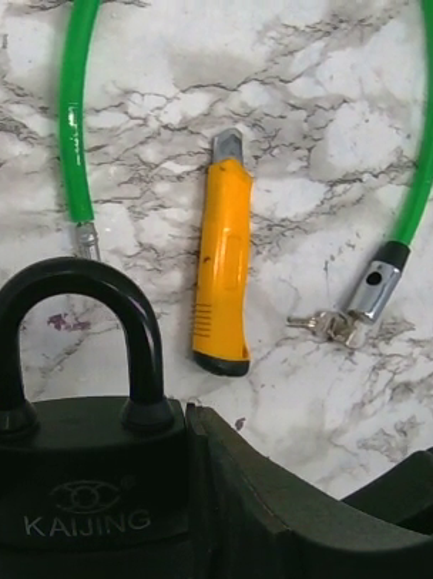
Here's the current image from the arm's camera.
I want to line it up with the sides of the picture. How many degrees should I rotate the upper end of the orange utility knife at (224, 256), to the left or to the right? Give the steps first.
Ends: upper (232, 130); lower (216, 374)
Result: Turn it left by 4 degrees

